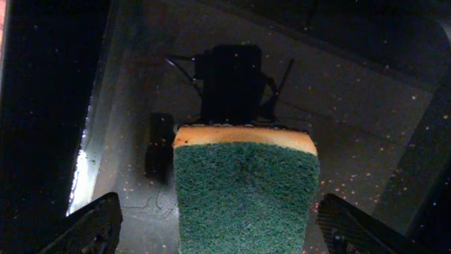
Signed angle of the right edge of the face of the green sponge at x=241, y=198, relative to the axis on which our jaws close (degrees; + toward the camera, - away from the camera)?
2
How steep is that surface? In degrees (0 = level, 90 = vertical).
2°.
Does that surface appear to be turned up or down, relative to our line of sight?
Down.
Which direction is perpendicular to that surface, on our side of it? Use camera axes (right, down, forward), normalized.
x=-0.01, y=0.22, z=-0.97
